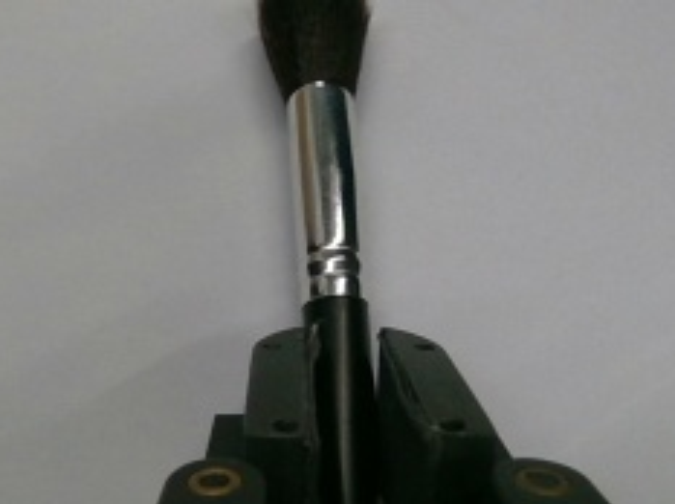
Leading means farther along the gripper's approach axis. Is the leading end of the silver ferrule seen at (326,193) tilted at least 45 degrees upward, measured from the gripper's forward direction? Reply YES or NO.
YES
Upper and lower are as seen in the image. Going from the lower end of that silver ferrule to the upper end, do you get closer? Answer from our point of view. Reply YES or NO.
NO
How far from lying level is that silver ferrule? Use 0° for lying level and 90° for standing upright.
5 degrees
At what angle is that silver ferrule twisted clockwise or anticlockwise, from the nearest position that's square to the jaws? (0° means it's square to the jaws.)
Anticlockwise by 3 degrees
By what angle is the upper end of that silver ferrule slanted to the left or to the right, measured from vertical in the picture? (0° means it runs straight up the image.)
To the left by 4 degrees
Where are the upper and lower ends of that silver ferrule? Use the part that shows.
(317,82) and (334,297)
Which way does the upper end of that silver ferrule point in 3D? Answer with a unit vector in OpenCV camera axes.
[-0.08, -0.91, 0.41]
